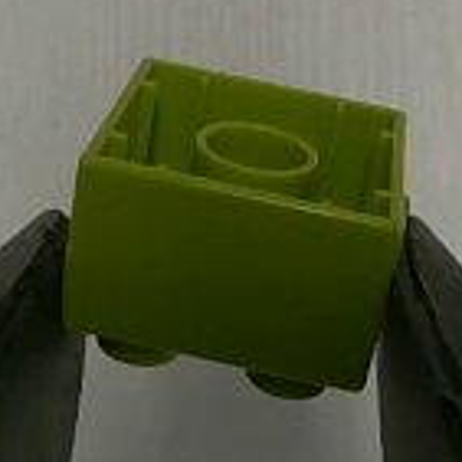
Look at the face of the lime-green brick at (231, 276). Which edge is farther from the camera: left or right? left
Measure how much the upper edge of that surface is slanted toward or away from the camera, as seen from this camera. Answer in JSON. {"direction": "toward", "degrees": 32}
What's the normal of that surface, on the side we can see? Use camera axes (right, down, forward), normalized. x=-0.16, y=0.49, z=-0.86
